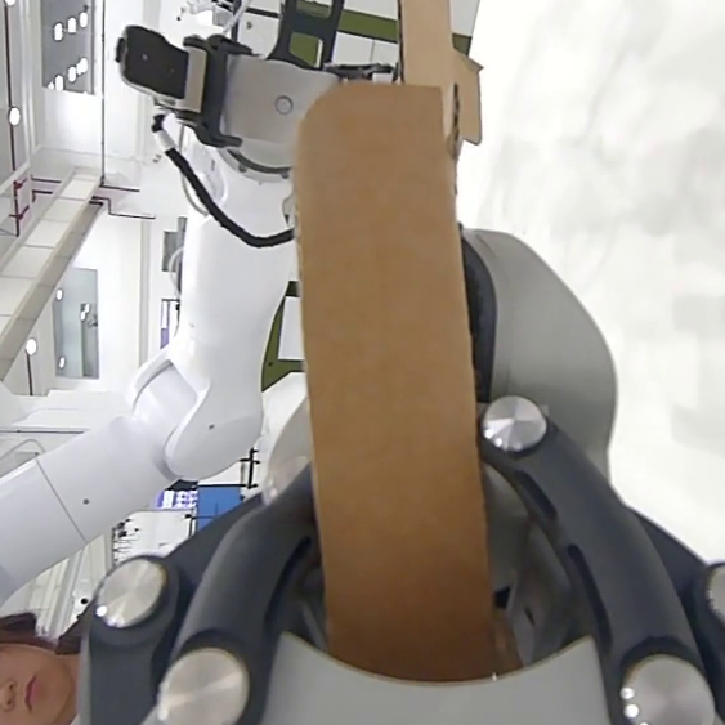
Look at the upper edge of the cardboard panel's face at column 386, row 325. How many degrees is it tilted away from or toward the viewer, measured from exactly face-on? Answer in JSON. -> {"direction": "away", "degrees": 6}
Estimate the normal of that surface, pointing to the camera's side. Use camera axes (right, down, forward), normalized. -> [-0.03, -0.04, -1.00]
